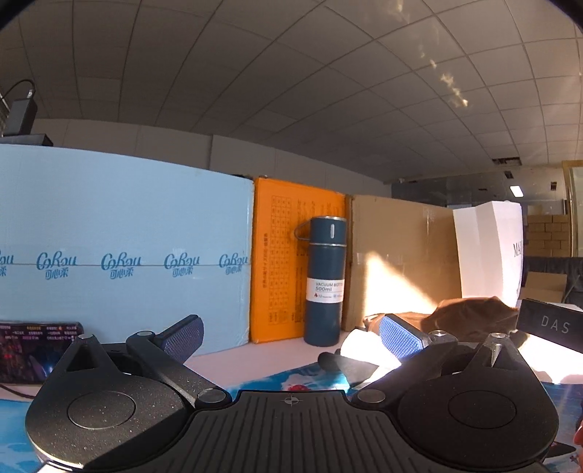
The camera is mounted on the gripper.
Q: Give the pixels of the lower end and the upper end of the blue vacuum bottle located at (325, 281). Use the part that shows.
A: (322, 346) and (327, 216)
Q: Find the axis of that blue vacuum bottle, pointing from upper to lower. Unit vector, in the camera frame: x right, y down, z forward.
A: [-0.02, 1.00, -0.02]
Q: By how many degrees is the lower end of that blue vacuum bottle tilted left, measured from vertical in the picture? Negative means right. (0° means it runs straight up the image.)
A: 2
